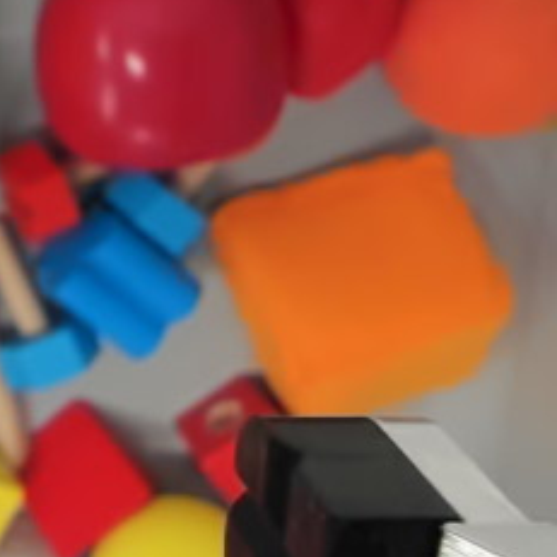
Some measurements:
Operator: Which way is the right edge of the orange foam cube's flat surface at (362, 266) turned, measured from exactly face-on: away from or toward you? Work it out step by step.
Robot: Normal (right, down, forward): (0.32, -0.33, -0.89)
Result: away from me
